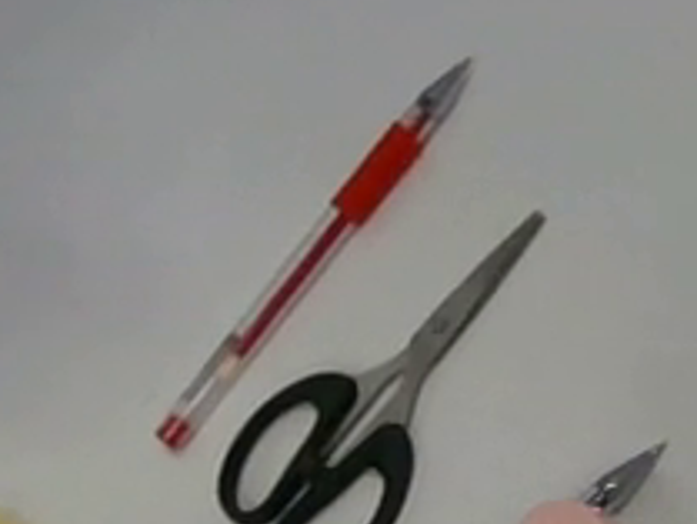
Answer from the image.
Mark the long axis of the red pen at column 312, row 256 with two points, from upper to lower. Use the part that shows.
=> column 469, row 62 and column 163, row 442
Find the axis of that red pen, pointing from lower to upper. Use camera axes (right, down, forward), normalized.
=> (0.65, -0.76, -0.08)
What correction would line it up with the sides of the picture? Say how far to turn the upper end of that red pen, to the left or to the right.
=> Turn it 39 degrees left.
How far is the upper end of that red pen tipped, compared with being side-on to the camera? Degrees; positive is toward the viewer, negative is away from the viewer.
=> 6
